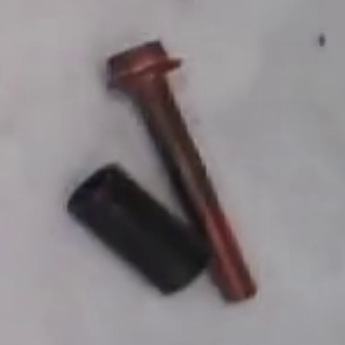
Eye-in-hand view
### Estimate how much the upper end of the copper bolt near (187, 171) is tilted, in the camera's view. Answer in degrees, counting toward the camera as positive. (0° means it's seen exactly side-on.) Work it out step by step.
Ends: upper (131, 49); lower (247, 298)
Axis, lower to upper (right, down, forward): [-0.38, -0.92, -0.11]
Result: 7

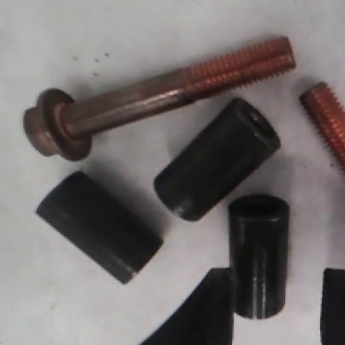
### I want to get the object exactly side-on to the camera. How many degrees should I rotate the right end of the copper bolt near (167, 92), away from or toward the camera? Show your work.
Ends: right (292, 51); left (27, 136)
Axis, left to right (right, down, forward): [0.89, -0.28, -0.35]
Result: turn it away from the camera by 19 degrees

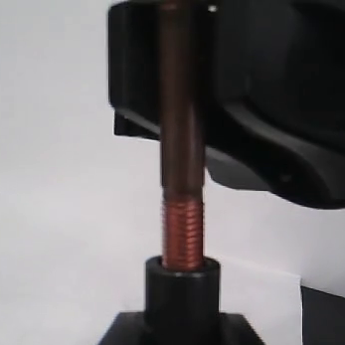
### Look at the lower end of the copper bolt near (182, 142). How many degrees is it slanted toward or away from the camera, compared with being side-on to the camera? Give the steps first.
Ends: lower (185, 271); upper (177, 0)
Axis, upper to lower (right, down, forward): [0.03, 1.00, 0.08]
Result: away by 1 degree

